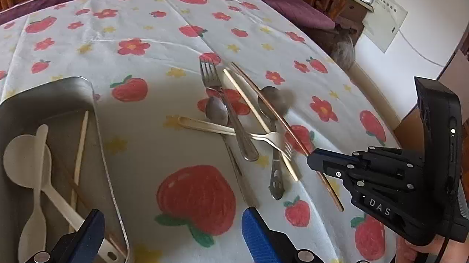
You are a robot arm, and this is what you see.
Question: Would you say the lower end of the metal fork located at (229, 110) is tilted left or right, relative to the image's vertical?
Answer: right

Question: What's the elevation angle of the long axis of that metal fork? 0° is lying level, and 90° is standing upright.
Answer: 8 degrees

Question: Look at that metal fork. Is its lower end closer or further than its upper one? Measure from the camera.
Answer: closer

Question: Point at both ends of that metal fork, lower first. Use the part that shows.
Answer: (254, 161) and (201, 60)

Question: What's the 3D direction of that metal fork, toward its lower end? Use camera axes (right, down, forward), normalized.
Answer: x=0.35, y=0.72, z=-0.60

